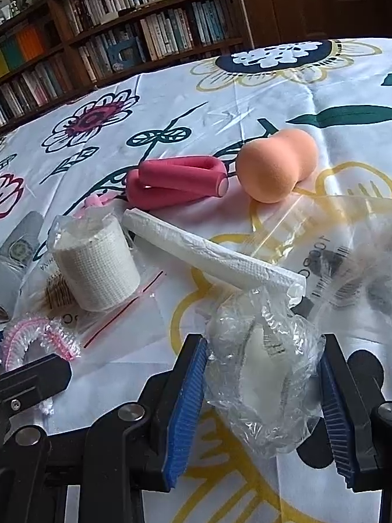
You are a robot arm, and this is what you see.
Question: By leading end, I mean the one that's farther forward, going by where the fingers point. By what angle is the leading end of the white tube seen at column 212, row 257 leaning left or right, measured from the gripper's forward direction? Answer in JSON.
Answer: {"direction": "left", "degrees": 51}

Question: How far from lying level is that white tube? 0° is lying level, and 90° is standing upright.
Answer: 4°.

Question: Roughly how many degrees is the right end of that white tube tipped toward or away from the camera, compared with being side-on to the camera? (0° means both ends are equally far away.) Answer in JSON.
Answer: {"direction": "toward", "degrees": 46}

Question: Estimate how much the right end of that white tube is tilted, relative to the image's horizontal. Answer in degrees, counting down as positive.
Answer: 23

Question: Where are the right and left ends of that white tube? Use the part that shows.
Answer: column 303, row 295 and column 122, row 217

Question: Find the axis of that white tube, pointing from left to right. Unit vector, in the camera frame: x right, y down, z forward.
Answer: [0.66, 0.30, -0.69]

